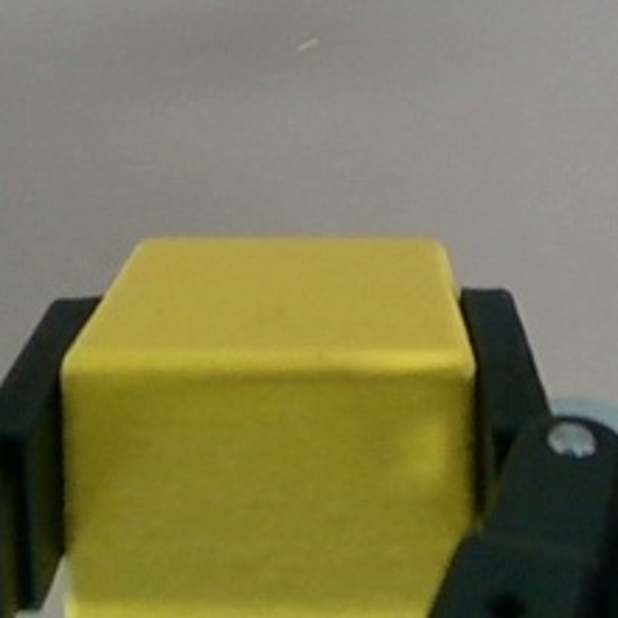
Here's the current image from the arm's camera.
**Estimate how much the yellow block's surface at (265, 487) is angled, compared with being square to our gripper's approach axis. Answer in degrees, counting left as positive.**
1

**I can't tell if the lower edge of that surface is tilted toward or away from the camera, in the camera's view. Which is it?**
away

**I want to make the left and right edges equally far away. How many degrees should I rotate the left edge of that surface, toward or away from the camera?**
turn it 6° toward the camera

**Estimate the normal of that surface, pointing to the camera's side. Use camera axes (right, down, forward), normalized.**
(-0.05, 0.38, -0.92)

